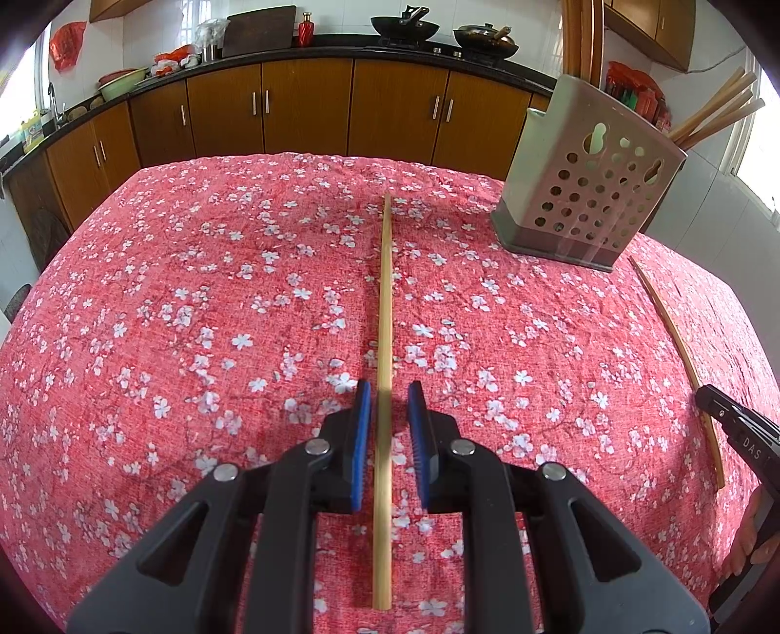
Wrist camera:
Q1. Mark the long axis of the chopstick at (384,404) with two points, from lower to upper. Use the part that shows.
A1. (381,610) and (388,193)

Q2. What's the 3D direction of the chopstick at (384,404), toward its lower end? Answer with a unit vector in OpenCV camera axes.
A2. x=-0.01, y=0.78, z=-0.63

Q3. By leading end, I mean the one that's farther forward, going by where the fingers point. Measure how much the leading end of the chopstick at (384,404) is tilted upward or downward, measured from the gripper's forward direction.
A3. 36° upward

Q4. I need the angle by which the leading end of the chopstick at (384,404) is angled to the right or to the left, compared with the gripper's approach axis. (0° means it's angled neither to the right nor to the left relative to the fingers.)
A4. 1° to the right

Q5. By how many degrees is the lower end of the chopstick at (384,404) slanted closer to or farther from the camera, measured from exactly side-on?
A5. 38° closer to the camera

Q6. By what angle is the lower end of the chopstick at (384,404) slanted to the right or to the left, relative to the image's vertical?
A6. 1° to the left

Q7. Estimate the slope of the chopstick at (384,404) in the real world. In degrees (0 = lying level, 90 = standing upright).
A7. 0°

